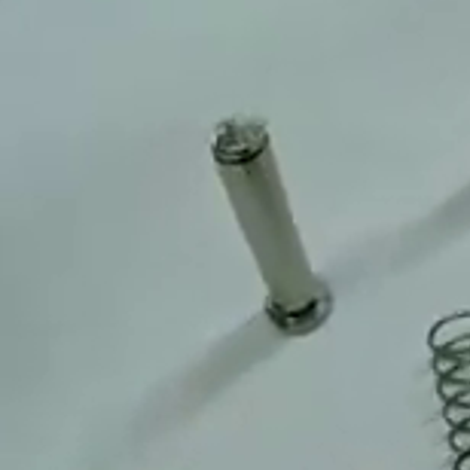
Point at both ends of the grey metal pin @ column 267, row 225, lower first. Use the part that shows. column 310, row 330 and column 229, row 118
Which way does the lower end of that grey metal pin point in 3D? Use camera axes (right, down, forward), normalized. x=0.29, y=0.64, z=0.71
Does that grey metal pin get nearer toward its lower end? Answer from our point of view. No.
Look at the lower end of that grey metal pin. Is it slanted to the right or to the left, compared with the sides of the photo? Right.
